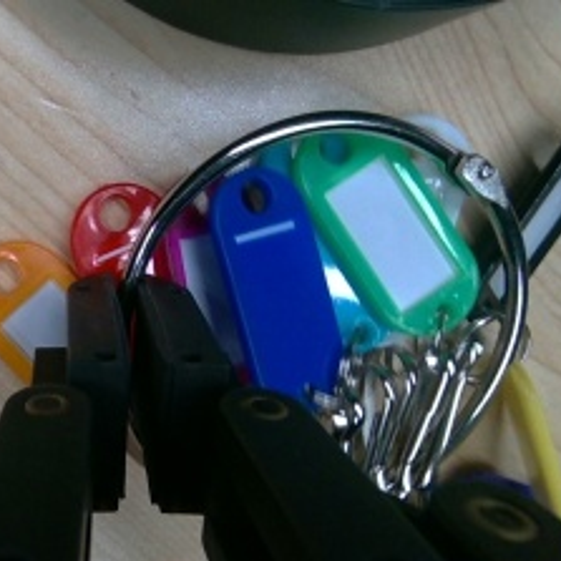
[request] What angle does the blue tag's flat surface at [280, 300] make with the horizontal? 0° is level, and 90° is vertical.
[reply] 11 degrees
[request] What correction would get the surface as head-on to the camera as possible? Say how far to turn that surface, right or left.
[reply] turn it left by 33 degrees
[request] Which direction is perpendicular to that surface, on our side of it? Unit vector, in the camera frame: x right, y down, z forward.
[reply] x=0.55, y=-0.01, z=-0.84
